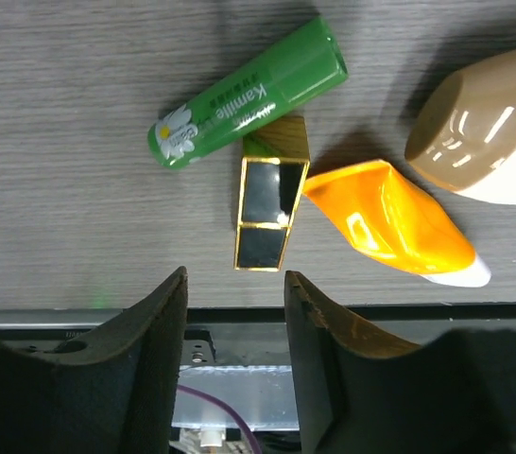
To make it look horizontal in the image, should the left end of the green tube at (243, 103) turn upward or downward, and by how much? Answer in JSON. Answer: {"turn": "up", "degrees": 32}
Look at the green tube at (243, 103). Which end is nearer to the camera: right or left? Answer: right
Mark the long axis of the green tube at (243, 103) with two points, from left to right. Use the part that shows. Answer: (155, 157) and (337, 45)
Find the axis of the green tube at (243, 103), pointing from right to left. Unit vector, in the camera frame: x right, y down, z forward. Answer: [-0.83, 0.36, 0.42]
